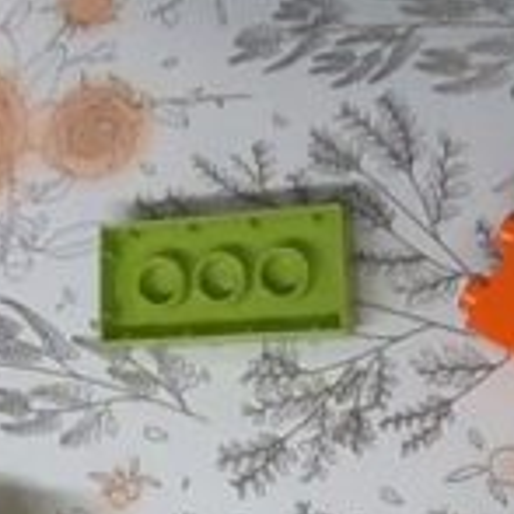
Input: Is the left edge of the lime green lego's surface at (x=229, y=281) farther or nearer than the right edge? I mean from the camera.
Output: Farther
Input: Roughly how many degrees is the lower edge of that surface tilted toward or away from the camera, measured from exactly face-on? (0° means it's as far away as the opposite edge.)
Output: Toward by 8 deg
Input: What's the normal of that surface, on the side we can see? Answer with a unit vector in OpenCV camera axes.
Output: x=-0.27, y=-0.14, z=-0.95
